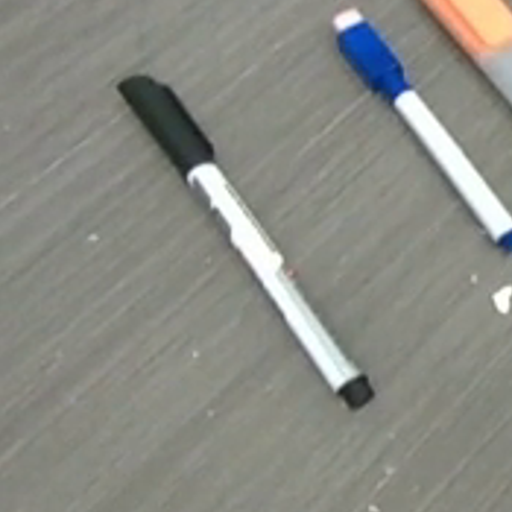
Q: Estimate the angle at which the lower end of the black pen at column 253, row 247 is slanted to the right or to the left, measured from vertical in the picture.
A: Right by 34°.
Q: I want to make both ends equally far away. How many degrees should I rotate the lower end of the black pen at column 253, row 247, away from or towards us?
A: Turn it away from us by 25°.
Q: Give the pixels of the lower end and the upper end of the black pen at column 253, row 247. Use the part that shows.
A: column 361, row 405 and column 136, row 75
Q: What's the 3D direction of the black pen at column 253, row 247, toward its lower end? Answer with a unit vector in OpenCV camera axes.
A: x=0.47, y=0.78, z=-0.41
